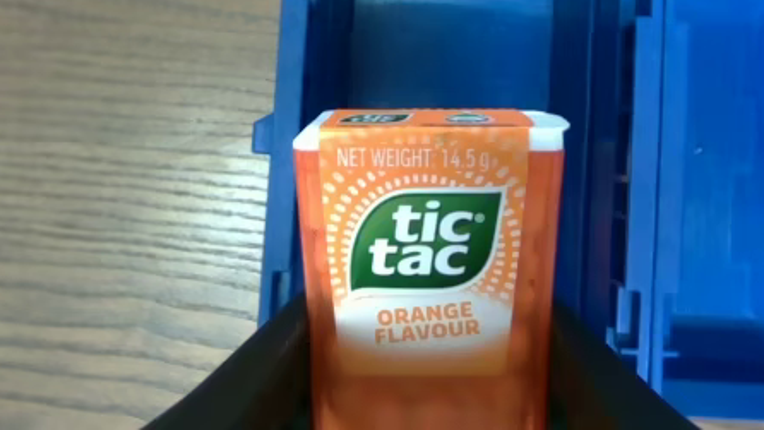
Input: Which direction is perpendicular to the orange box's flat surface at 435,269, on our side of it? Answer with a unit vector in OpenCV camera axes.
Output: x=-0.06, y=0.30, z=-0.95
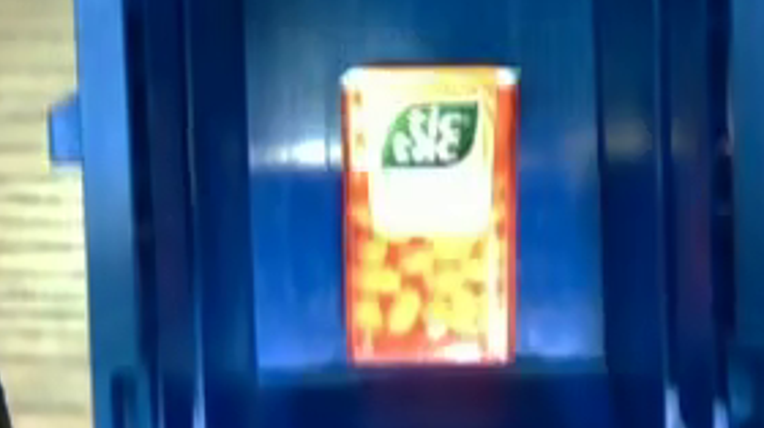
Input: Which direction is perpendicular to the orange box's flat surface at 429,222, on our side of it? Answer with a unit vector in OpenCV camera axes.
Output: x=-0.13, y=0.24, z=-0.96
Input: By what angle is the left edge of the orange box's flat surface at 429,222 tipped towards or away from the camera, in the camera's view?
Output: 5 degrees away
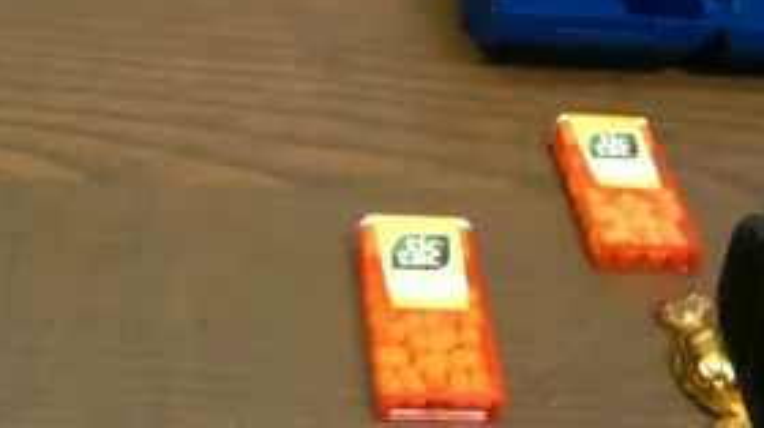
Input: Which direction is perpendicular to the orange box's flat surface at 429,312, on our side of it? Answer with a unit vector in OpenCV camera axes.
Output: x=0.12, y=-0.61, z=-0.78
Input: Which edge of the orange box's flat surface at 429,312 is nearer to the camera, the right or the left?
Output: left
